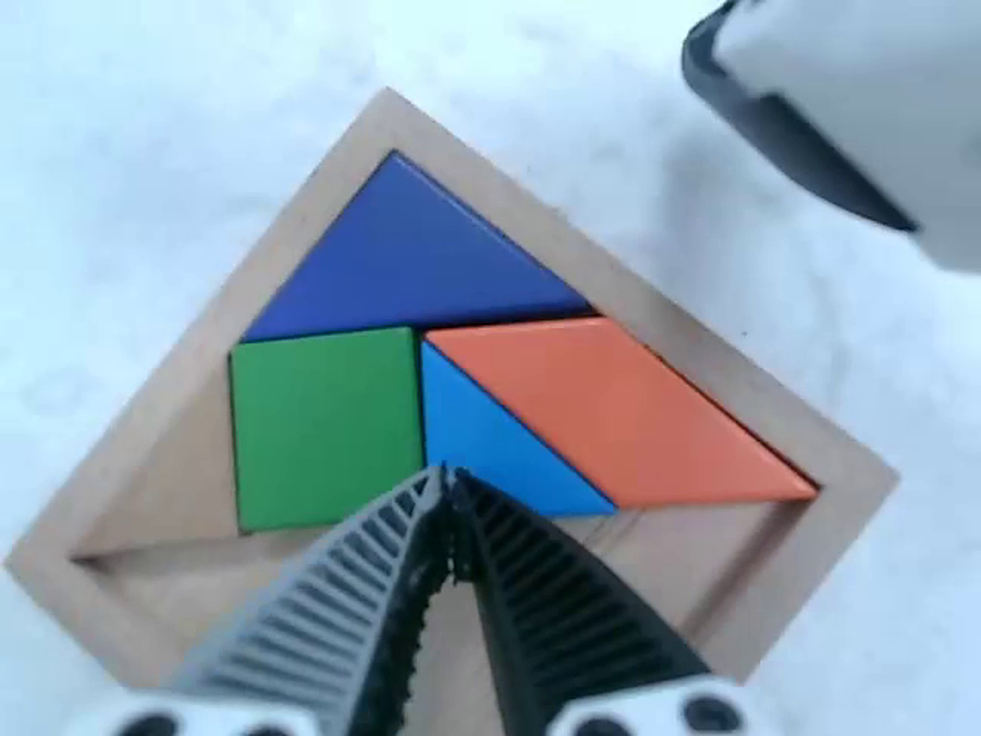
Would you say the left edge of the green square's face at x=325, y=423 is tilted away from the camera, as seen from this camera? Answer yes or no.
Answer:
Yes
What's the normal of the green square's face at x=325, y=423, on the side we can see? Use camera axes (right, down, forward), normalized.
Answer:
x=-0.11, y=-0.11, z=-0.99
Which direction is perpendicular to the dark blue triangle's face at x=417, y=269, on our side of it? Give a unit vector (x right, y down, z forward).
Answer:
x=-0.10, y=-0.10, z=-0.99
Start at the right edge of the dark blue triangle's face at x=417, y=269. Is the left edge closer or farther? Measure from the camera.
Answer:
Farther
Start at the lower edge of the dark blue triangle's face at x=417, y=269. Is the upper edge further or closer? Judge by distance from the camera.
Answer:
Further
